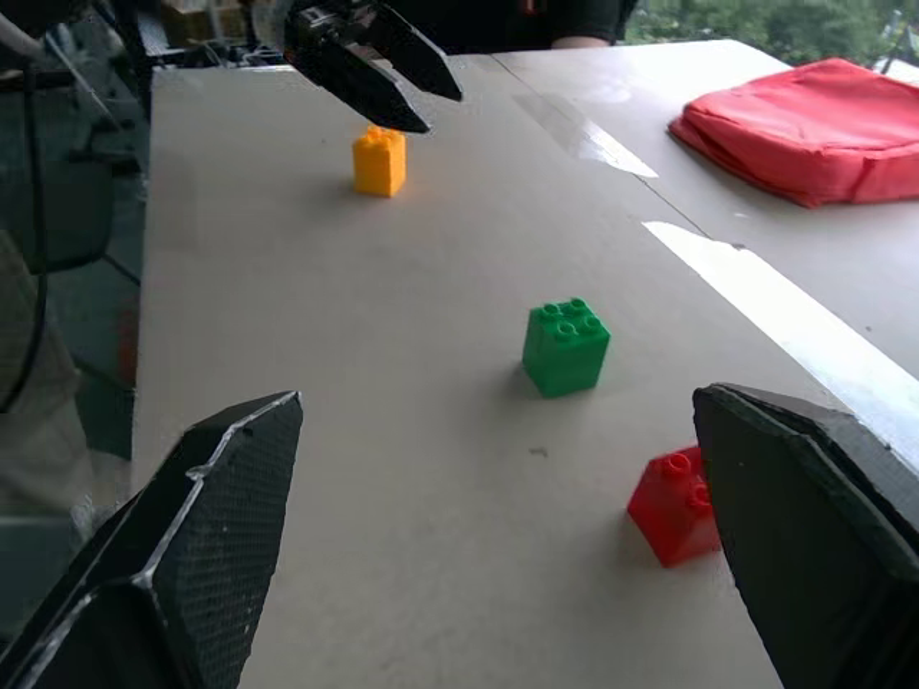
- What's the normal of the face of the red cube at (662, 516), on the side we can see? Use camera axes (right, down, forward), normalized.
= [-0.92, 0.14, -0.36]
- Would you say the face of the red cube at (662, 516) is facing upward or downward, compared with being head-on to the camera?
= Downward
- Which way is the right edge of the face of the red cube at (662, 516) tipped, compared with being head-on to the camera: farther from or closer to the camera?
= Closer to the camera
